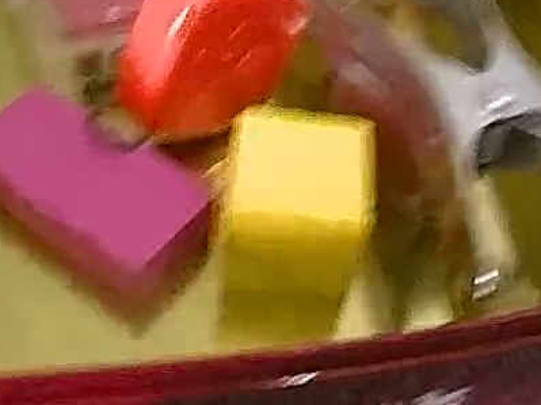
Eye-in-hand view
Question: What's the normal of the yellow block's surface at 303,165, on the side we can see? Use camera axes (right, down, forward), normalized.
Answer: (0.03, -0.43, -0.90)

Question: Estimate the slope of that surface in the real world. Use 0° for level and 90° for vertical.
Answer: 12°

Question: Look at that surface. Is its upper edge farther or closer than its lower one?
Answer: Farther

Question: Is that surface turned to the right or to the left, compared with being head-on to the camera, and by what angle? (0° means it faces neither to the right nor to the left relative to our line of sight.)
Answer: Right by 4°

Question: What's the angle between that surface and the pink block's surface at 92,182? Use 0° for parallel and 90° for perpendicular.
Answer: 8°

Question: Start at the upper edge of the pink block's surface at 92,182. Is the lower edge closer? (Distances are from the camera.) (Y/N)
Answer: Y

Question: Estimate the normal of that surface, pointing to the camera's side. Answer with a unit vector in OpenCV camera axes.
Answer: (0.07, -0.54, -0.84)

